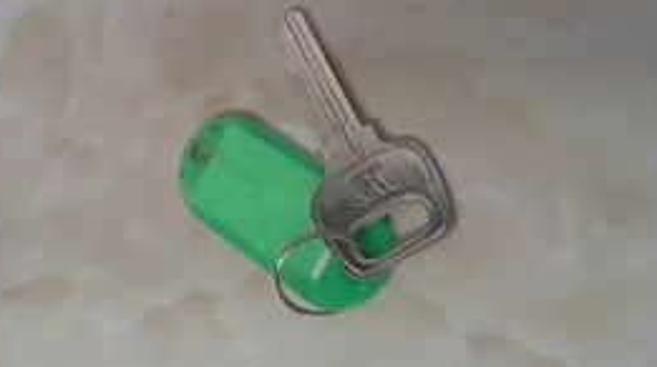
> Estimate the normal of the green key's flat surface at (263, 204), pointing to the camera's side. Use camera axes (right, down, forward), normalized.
x=-0.42, y=0.01, z=-0.91
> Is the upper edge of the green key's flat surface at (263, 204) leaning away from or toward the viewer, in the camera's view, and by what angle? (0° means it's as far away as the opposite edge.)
toward by 2 degrees
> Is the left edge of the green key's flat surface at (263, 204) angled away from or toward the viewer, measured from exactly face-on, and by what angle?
away by 29 degrees
